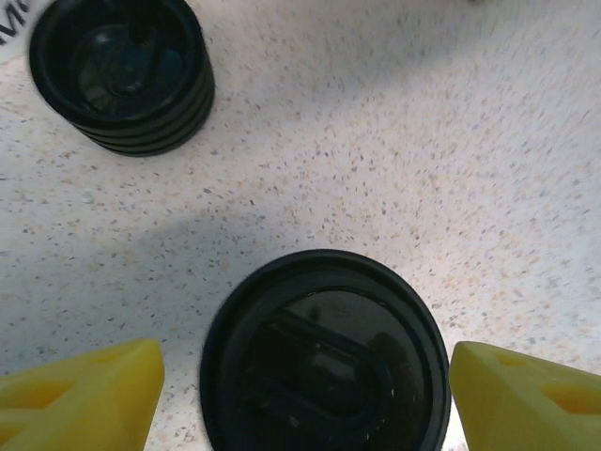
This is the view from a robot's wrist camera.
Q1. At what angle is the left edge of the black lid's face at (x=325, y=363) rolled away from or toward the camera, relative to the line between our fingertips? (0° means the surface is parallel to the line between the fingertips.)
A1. 7° toward the camera

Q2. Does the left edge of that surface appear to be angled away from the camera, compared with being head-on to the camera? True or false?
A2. false

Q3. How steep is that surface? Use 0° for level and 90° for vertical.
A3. 3°

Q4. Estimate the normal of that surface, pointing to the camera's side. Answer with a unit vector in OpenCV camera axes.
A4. [0.10, -0.29, -0.95]

